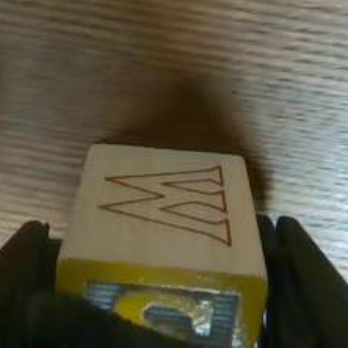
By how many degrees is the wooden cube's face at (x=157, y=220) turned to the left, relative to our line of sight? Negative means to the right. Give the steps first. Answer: Normal (right, down, forward): [0.09, -0.81, -0.58]
Result: -7
